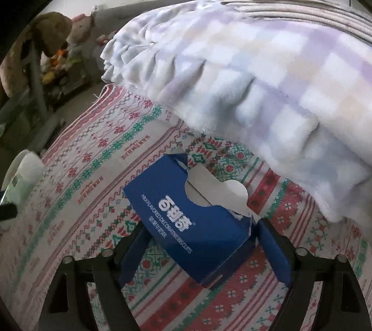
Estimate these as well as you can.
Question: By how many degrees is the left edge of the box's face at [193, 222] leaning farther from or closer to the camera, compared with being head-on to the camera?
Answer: 6 degrees farther

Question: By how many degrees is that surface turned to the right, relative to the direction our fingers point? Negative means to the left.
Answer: -3

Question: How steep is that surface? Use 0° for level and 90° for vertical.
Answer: 2 degrees

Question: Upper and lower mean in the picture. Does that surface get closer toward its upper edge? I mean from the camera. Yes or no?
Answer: No

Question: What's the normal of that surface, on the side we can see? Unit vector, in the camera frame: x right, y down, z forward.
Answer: [-0.13, -0.55, -0.82]

